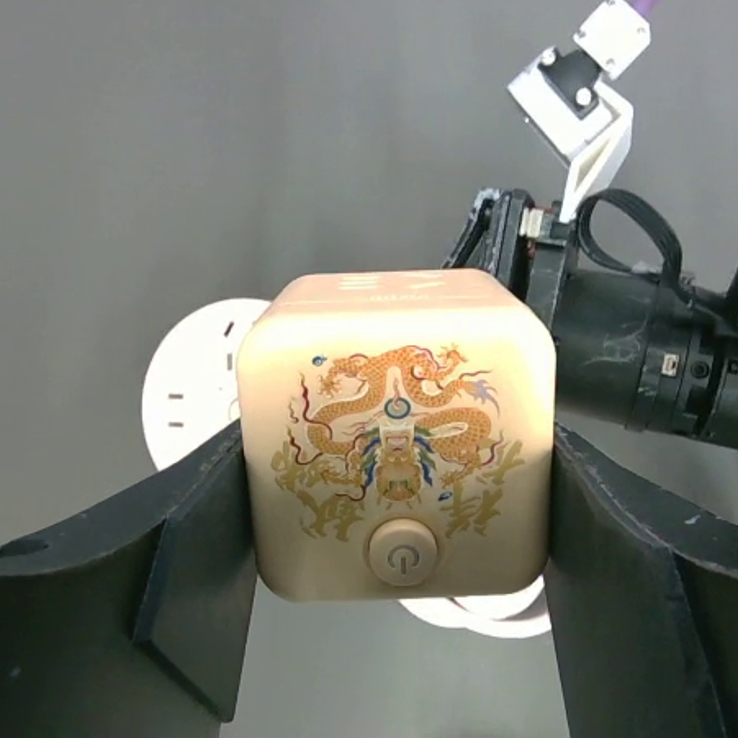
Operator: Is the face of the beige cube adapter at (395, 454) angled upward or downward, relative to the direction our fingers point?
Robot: Up
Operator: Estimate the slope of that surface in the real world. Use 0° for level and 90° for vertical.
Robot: 26 degrees
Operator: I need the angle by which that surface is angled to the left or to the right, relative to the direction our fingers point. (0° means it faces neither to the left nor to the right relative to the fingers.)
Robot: Right by 4 degrees
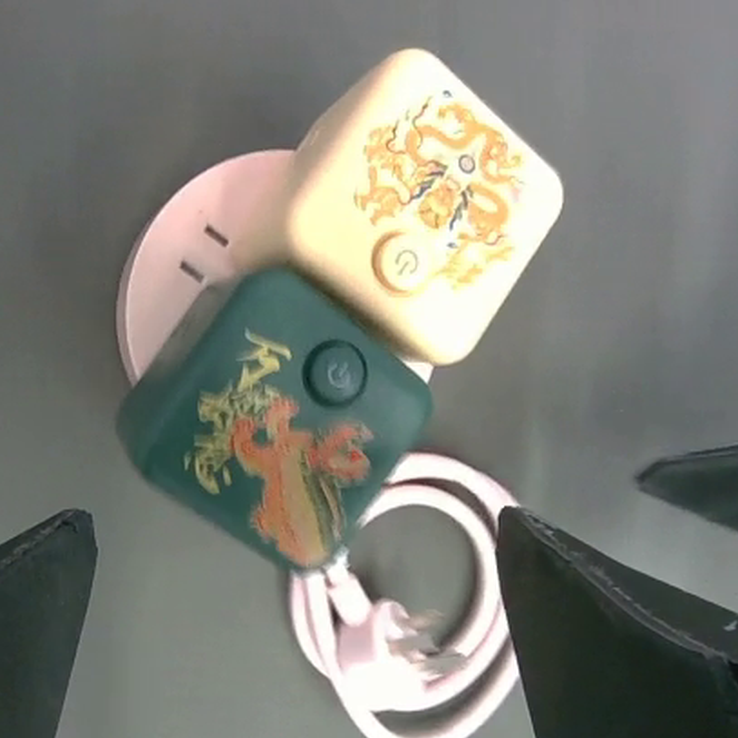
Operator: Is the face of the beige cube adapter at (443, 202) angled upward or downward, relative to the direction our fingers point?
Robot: Up
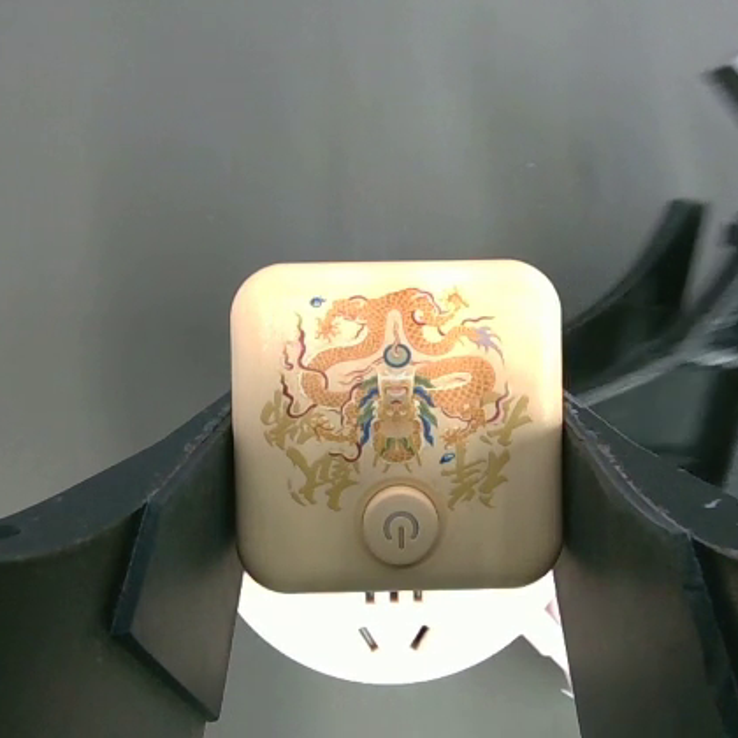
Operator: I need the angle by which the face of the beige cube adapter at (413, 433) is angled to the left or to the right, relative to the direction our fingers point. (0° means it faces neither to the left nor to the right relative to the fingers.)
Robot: Right by 6 degrees
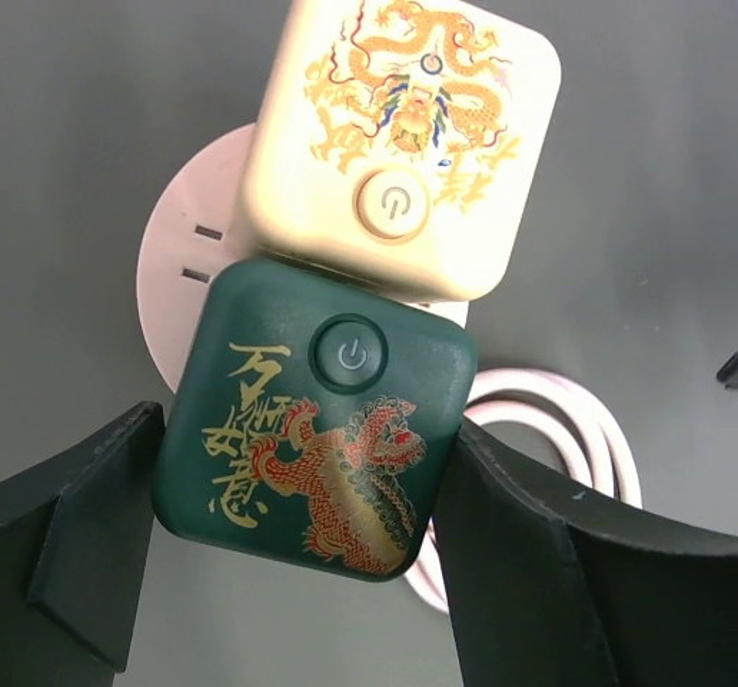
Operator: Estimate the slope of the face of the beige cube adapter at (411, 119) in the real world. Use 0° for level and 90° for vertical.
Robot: 1 degree
